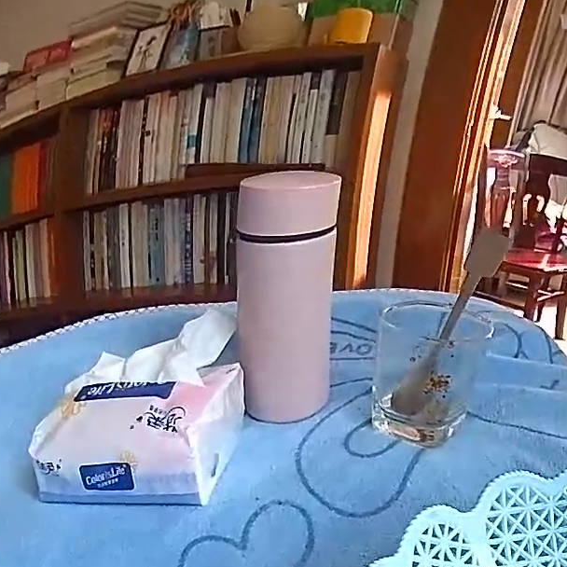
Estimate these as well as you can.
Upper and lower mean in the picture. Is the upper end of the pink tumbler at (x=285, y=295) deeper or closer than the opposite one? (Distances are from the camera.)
Closer.
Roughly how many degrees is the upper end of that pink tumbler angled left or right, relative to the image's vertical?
1° left.
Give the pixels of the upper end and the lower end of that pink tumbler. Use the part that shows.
(x=287, y=171) and (x=293, y=421)
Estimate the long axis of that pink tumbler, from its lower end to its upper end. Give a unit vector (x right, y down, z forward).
[-0.07, -0.94, -0.34]
